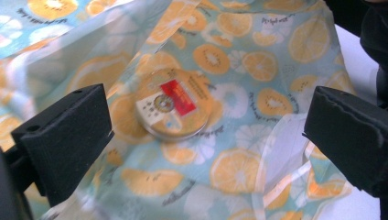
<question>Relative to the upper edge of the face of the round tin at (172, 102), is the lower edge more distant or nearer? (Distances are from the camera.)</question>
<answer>nearer</answer>
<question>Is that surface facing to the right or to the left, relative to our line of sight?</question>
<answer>right</answer>
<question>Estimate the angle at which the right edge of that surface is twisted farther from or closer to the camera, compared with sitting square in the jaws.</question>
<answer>farther by 16°</answer>
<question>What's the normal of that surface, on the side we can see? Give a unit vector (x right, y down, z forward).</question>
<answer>x=0.28, y=-0.47, z=-0.84</answer>
